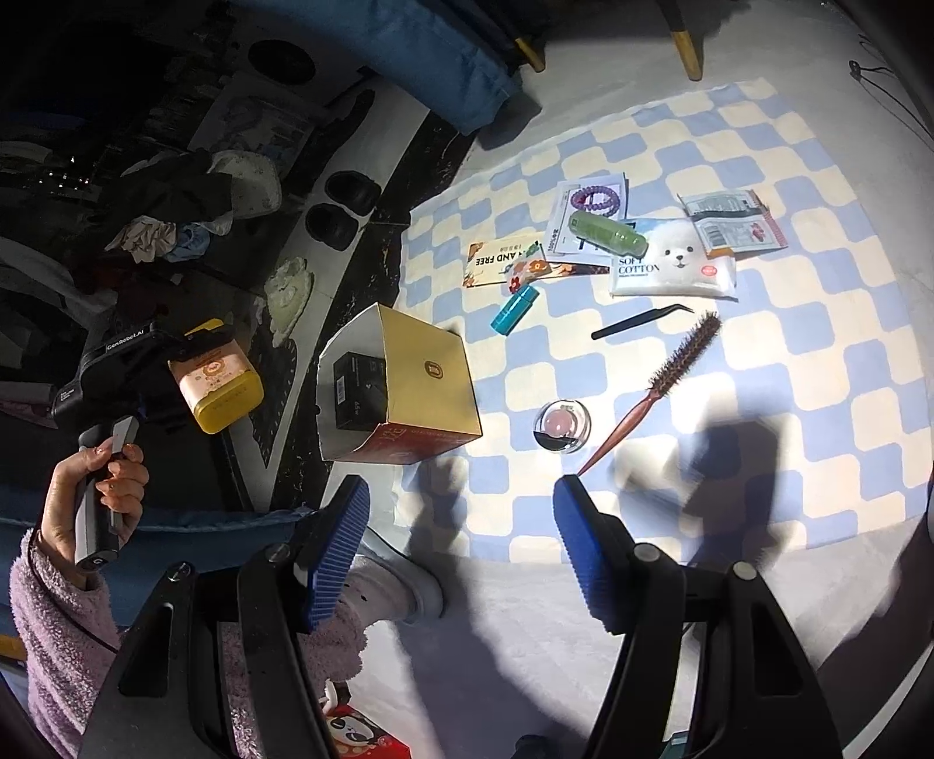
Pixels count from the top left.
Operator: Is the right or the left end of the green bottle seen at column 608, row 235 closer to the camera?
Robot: the right end
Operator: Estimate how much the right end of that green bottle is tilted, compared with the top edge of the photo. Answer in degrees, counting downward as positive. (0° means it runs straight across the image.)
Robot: 21
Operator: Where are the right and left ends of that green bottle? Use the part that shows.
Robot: column 647, row 251 and column 568, row 220
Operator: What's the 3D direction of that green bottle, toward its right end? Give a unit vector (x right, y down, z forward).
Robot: (0.54, 0.53, -0.66)
